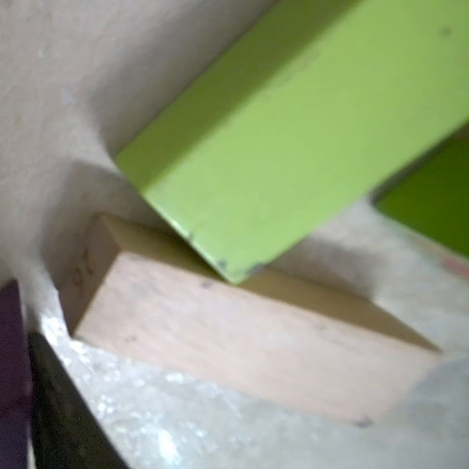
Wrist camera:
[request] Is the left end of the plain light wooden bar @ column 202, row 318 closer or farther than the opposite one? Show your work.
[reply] Ends: left column 64, row 273; right column 441, row 397
Axis, right to left (right, down, forward): [-0.70, -0.24, -0.67]
Result: closer
